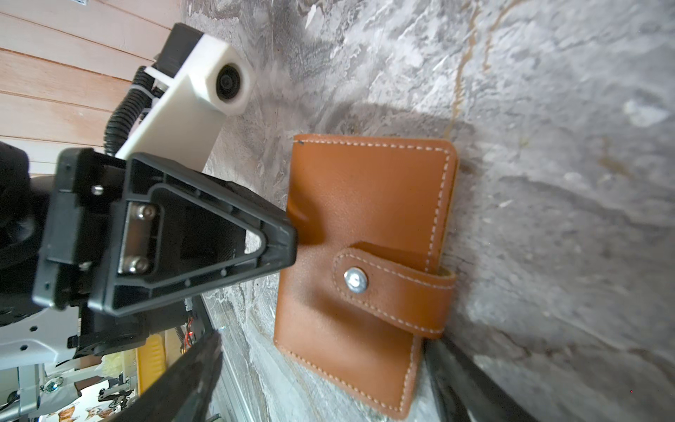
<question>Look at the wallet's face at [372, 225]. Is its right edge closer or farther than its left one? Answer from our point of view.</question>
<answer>Closer</answer>
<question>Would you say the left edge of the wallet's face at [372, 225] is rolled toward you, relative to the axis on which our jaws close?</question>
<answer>No</answer>
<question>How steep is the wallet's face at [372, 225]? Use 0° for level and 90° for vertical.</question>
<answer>15°</answer>
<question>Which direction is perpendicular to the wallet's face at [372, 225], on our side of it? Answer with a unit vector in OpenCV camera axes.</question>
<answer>x=-0.51, y=0.05, z=-0.86</answer>
